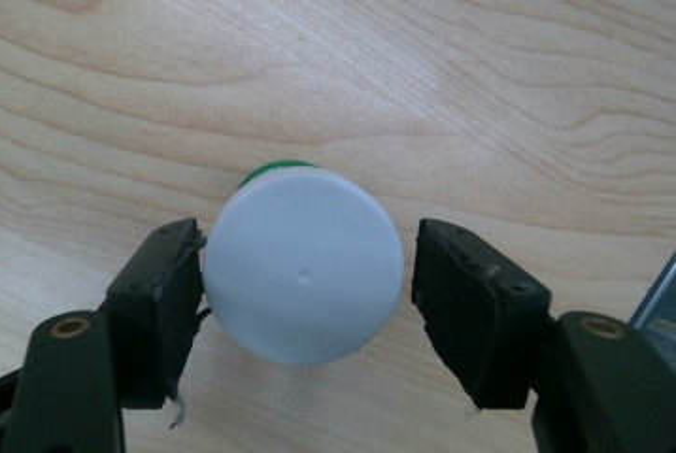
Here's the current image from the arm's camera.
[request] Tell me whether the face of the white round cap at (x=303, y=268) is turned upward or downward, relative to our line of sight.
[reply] downward
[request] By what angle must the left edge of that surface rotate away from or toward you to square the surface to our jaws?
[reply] 0 deg
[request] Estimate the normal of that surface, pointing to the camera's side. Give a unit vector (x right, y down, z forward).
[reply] (0.16, 0.22, -0.96)
